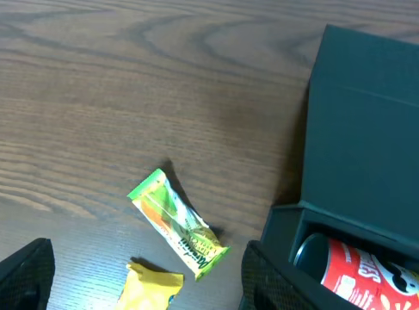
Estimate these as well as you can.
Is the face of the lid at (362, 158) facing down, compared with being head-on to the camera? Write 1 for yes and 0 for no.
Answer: 0
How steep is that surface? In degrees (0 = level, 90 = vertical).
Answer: 27 degrees
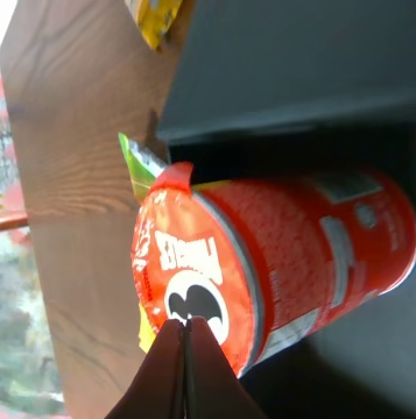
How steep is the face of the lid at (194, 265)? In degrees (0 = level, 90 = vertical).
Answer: 3 degrees
